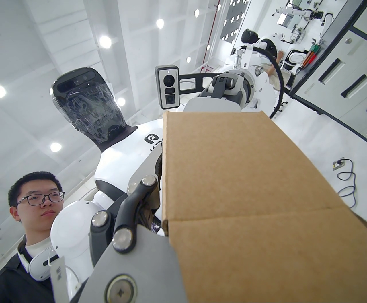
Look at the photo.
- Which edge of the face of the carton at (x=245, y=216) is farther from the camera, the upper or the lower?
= the upper edge
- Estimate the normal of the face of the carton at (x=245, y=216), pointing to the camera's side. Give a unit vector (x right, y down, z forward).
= x=0.01, y=-0.65, z=-0.76
